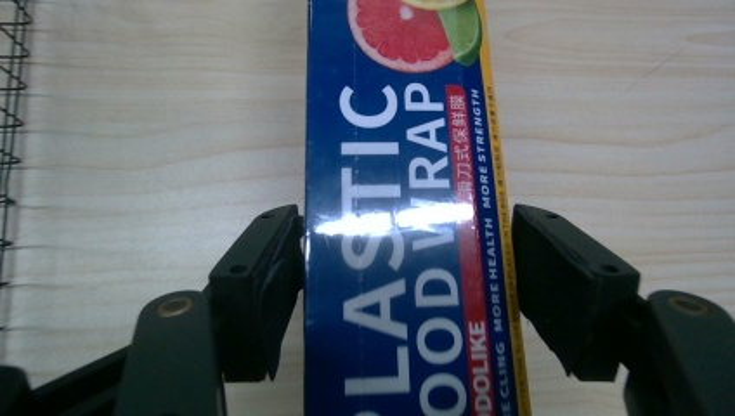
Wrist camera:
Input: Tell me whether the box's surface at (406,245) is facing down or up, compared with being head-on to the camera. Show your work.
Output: Normal (right, down, forward): x=0.06, y=-0.25, z=-0.97
Result: Up
